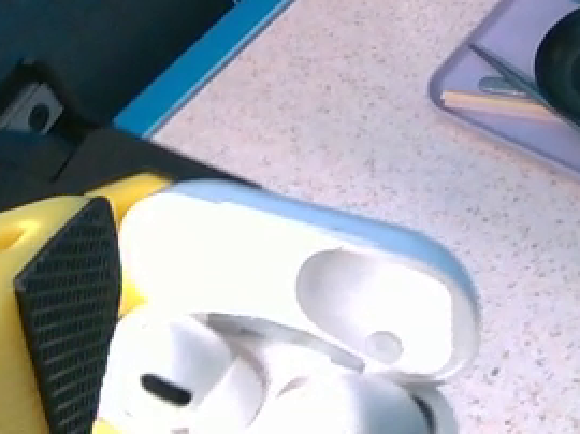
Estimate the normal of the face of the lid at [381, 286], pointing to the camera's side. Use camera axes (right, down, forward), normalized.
x=-0.39, y=0.44, z=-0.81
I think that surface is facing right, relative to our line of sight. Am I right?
no
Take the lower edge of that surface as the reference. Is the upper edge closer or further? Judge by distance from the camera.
closer
